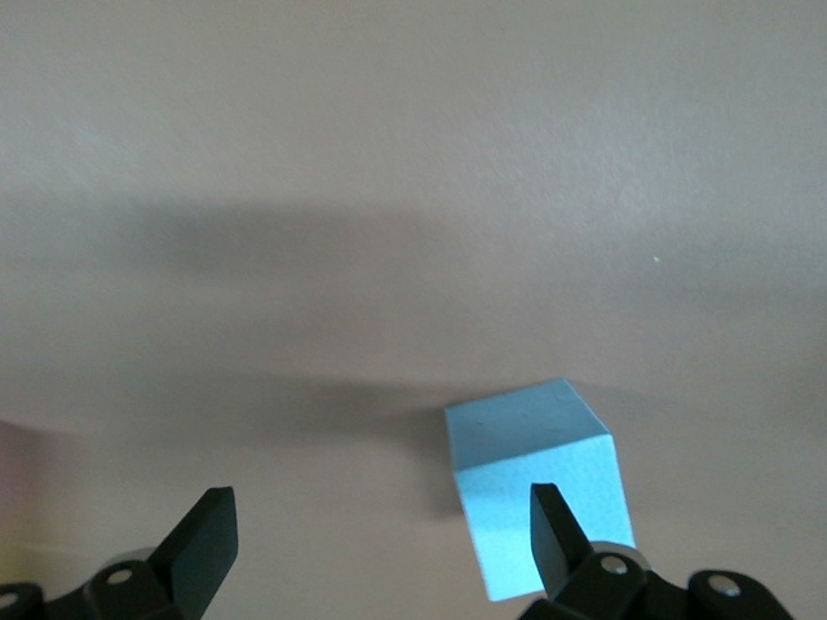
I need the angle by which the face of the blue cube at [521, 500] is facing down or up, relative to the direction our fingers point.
3° down
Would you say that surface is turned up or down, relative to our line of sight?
Down
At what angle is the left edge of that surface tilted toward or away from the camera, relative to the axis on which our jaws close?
2° away from the camera
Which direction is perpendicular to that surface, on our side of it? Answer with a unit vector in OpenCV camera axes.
[-0.02, 0.17, -0.99]
